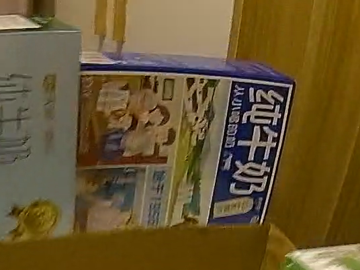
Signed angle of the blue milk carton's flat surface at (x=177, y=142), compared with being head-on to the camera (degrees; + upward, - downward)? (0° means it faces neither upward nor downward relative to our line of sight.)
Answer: -22
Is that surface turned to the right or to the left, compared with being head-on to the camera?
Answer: Right
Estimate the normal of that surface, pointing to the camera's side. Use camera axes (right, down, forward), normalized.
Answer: x=0.39, y=0.33, z=-0.86
